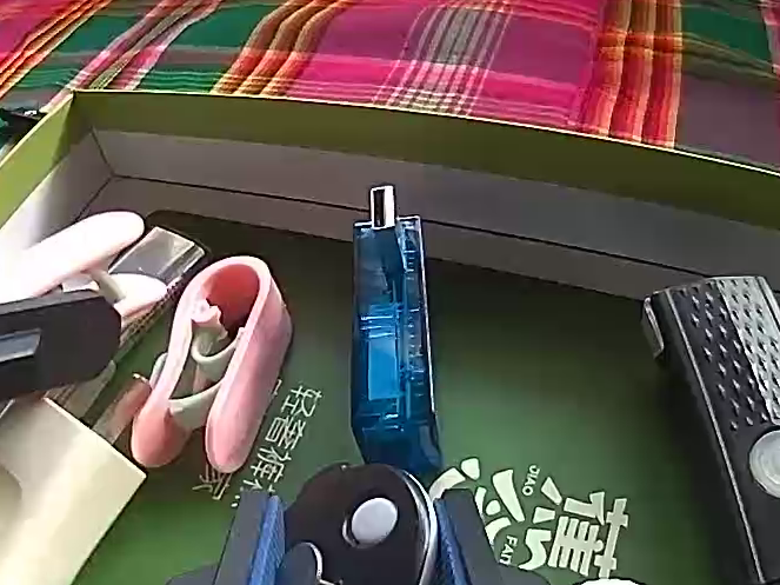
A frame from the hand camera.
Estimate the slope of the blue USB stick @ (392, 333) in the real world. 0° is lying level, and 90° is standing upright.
14°
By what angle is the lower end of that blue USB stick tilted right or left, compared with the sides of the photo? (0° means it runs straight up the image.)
right by 2°
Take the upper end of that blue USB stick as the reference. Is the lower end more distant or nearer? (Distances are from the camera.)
nearer
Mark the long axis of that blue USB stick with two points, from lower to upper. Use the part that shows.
(396, 481) and (387, 186)
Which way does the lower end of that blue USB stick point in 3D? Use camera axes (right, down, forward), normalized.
(0.03, 0.89, -0.46)
